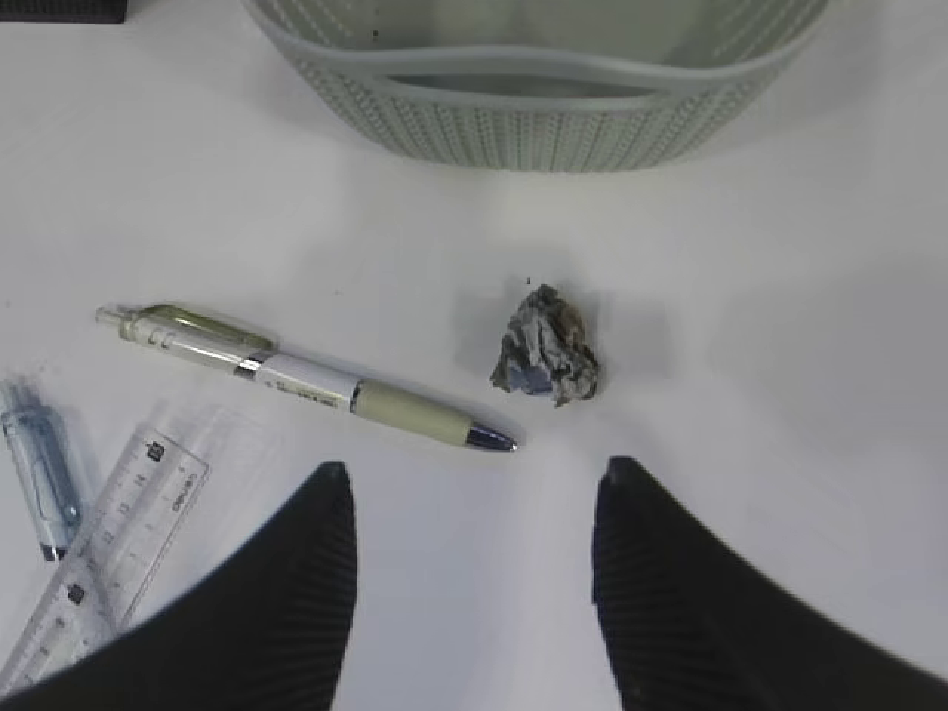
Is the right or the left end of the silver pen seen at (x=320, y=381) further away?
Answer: Left.
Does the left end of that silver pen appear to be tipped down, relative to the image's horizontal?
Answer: No.
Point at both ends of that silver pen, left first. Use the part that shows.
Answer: (x=101, y=303) and (x=515, y=451)
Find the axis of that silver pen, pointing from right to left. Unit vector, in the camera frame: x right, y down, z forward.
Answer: x=-0.94, y=-0.32, z=0.12
